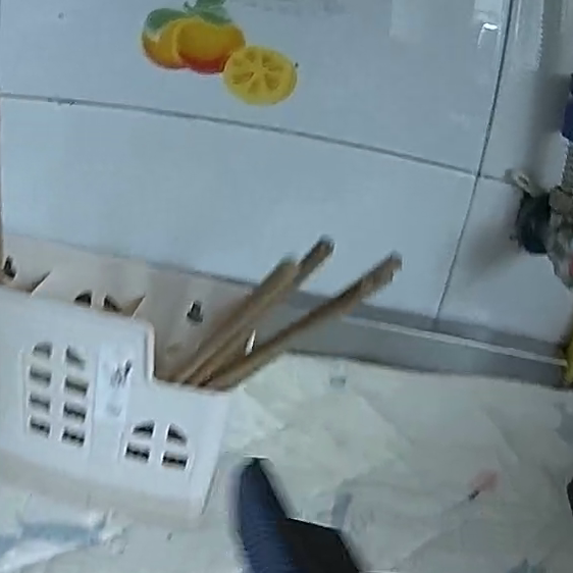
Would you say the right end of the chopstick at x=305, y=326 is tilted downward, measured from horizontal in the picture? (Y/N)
N
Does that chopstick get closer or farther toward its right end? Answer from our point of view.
closer
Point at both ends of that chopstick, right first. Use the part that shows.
x=402, y=260 and x=206, y=391
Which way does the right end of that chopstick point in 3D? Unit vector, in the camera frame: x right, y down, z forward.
(0.65, -0.49, -0.58)
